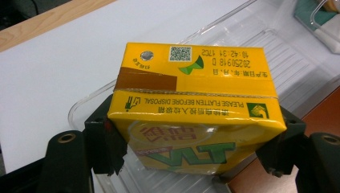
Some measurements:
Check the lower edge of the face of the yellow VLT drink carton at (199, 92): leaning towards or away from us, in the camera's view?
Towards
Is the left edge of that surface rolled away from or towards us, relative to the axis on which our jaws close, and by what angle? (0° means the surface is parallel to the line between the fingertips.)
1° away
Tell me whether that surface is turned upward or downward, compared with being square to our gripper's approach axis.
Up
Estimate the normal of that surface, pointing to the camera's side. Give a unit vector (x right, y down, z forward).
[-0.03, -0.46, -0.89]
